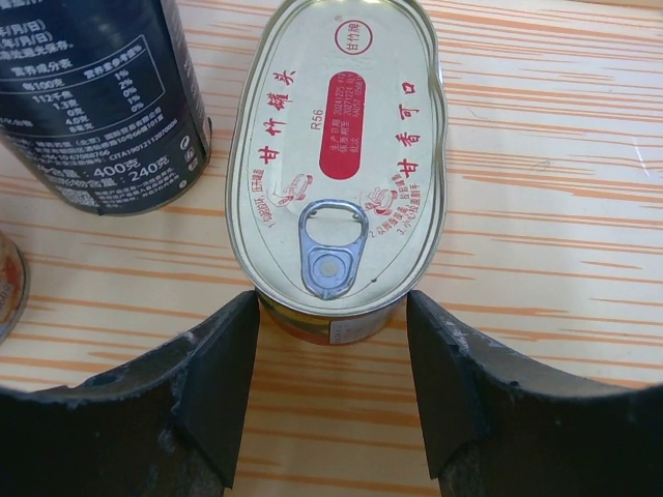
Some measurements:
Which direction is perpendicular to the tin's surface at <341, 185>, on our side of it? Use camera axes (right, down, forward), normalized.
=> x=0.06, y=-0.41, z=-0.91
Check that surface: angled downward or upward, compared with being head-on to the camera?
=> Upward.
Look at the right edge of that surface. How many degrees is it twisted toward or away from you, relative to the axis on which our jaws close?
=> Away from me by 4°.
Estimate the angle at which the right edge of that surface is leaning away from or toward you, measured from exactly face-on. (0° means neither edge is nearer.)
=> Away from me by 5°.
